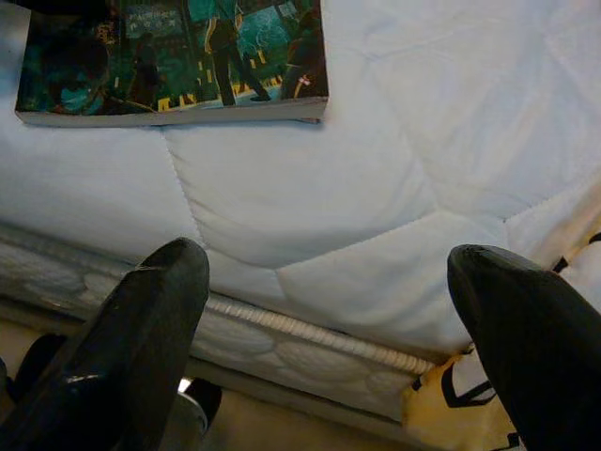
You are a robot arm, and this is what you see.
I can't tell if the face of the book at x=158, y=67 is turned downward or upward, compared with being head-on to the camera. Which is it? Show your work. Normal (right, down, forward): (0.04, -0.26, -0.97)
Result: up
